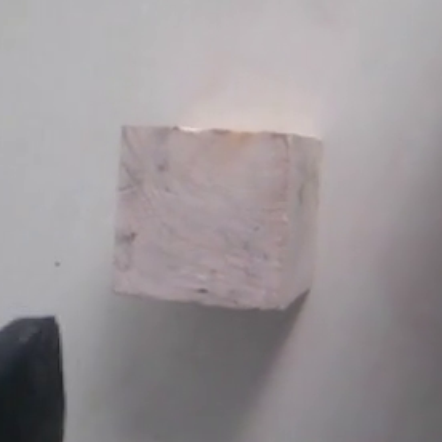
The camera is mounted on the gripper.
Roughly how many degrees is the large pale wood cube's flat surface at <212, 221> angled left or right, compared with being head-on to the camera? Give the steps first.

Normal (right, down, forward): (-0.29, 0.05, -0.96)
Result: 17° left

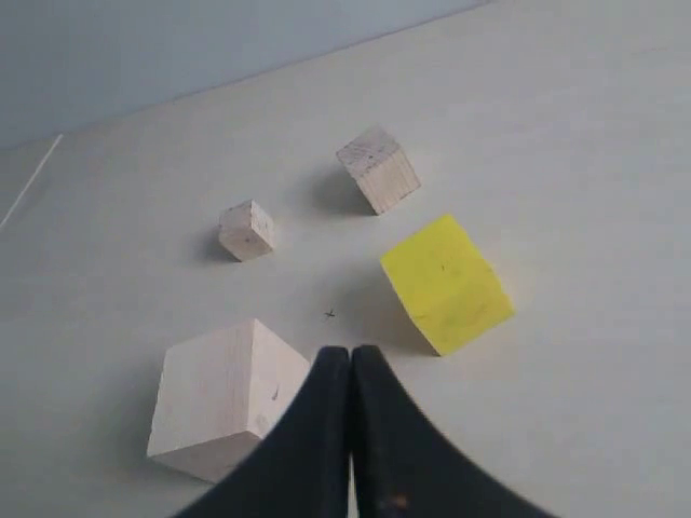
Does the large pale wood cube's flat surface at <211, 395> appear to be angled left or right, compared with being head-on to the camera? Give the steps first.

Normal (right, down, forward): (-0.47, -0.54, -0.70)
Result: Left

